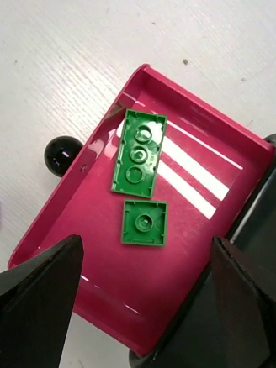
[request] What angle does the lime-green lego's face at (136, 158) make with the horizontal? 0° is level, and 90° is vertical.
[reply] 2°.
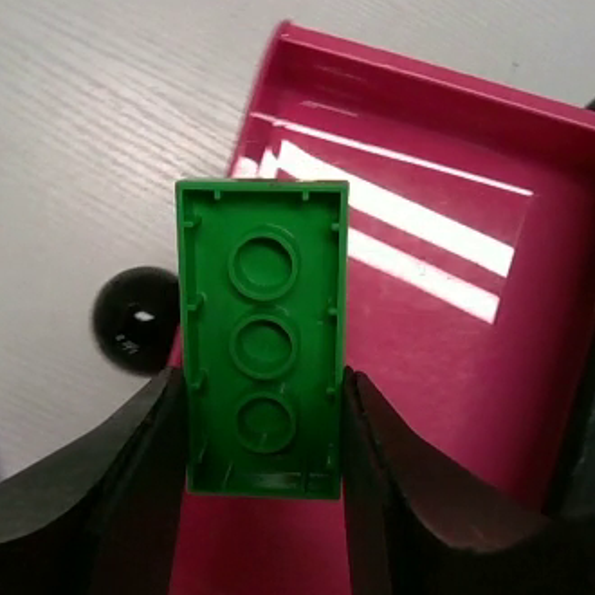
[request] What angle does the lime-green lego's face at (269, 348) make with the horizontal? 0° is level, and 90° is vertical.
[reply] 14°.
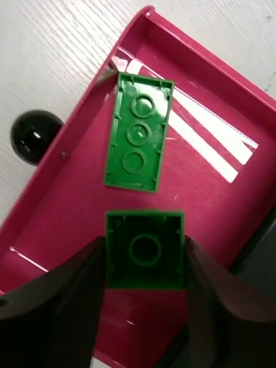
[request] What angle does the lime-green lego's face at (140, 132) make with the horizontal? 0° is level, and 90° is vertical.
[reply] 1°.
